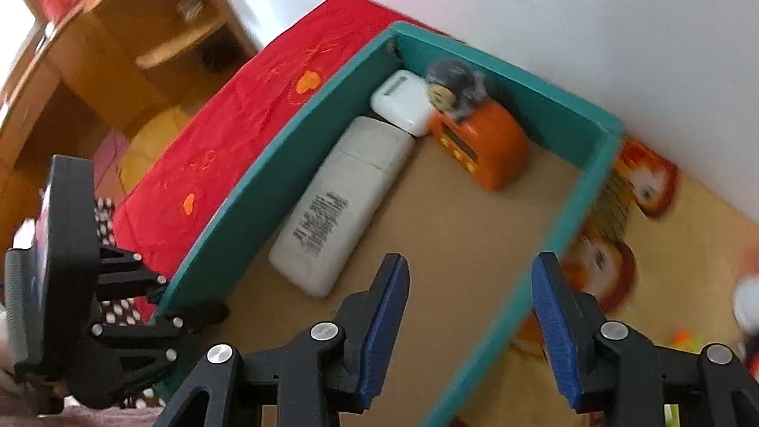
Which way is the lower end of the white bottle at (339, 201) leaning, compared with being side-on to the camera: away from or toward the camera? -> Toward.
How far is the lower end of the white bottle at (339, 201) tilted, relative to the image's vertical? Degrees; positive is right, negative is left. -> -31
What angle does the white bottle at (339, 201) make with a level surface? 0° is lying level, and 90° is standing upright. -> 0°.
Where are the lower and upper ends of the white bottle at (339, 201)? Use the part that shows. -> (292, 283) and (390, 121)
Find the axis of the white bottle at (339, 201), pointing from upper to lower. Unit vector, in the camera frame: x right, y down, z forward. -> (-0.50, 0.85, -0.17)
